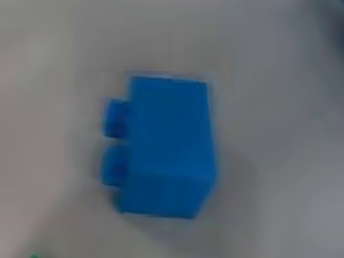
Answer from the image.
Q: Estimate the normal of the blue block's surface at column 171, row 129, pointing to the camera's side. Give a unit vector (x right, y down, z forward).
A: (0.37, -0.62, -0.69)
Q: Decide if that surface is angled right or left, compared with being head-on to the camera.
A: Right.
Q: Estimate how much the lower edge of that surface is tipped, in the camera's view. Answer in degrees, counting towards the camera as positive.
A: 42
